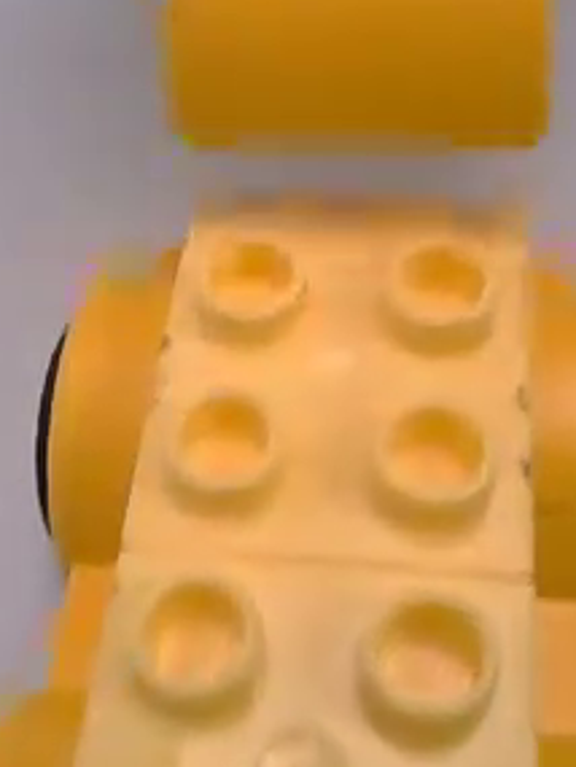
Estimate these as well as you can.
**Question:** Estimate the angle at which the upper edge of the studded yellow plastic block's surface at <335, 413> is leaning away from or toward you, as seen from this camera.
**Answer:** away by 30 deg

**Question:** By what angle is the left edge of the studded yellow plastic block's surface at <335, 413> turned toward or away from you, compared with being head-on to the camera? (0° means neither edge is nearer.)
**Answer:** away by 3 deg

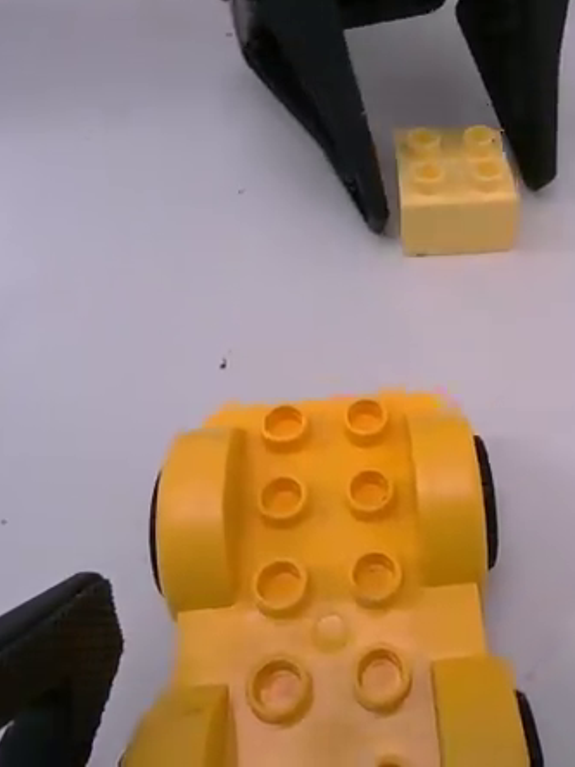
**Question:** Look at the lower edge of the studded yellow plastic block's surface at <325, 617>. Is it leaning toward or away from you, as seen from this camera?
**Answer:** toward

